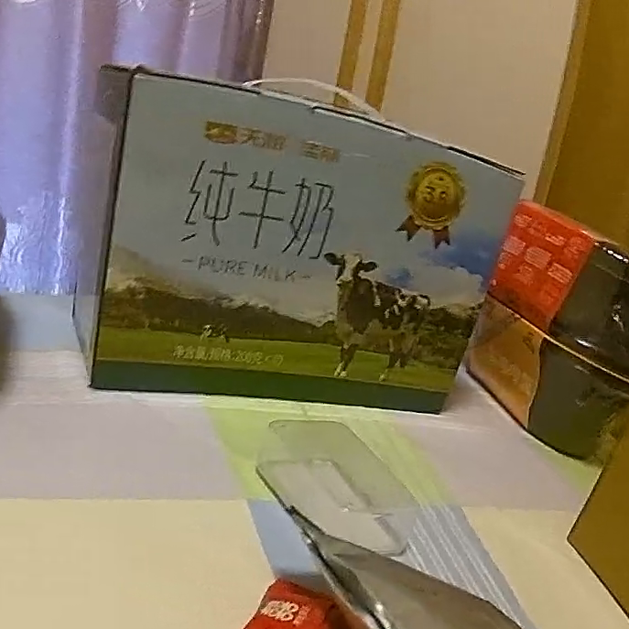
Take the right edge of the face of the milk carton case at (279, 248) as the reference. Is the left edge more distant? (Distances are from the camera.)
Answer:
nope
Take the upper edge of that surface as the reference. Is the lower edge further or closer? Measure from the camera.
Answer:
further
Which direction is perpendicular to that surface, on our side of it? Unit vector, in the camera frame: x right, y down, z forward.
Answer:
x=0.40, y=0.38, z=-0.83
